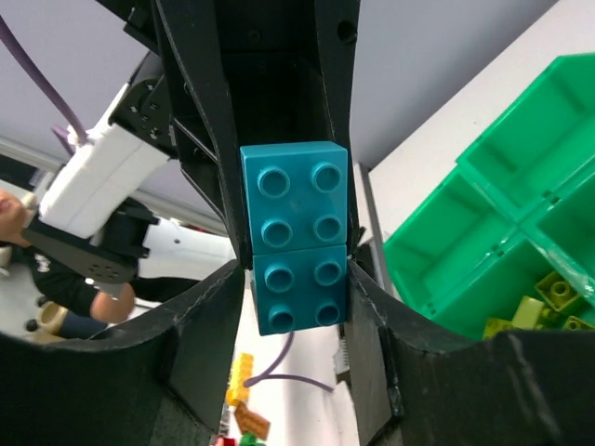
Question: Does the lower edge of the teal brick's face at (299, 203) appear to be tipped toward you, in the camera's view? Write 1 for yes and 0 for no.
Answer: 0

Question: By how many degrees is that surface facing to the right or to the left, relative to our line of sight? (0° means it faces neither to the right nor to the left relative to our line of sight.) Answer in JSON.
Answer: {"direction": "right", "degrees": 8}

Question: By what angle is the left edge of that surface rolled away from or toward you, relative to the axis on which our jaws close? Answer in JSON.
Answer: {"direction": "toward", "degrees": 9}

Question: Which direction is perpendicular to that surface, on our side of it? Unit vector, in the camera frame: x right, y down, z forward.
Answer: x=0.13, y=0.31, z=-0.94

